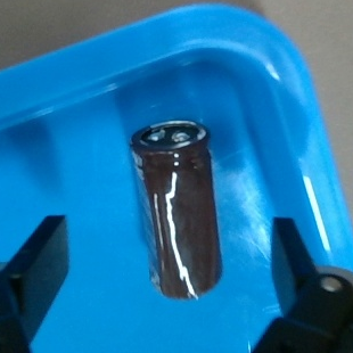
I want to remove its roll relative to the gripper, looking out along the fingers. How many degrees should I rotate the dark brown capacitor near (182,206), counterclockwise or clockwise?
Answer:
turn it CW by 5°
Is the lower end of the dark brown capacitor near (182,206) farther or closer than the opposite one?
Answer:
farther
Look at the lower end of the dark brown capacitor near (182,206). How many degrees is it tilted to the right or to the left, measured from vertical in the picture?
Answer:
right by 7°
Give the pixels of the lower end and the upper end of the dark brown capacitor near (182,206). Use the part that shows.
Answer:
(193,299) and (172,120)
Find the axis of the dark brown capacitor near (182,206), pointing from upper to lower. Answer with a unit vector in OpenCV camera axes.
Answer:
[0.11, 0.90, 0.41]
